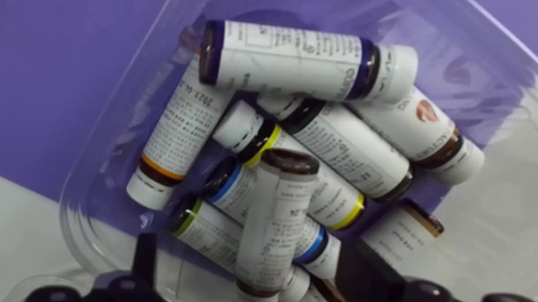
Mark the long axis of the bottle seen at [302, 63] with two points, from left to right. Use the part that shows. [200, 52] and [415, 76]
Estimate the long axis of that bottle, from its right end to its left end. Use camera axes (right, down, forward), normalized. (-0.97, -0.12, -0.23)
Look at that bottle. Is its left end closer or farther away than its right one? closer
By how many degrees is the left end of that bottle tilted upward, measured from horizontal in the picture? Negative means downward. 6
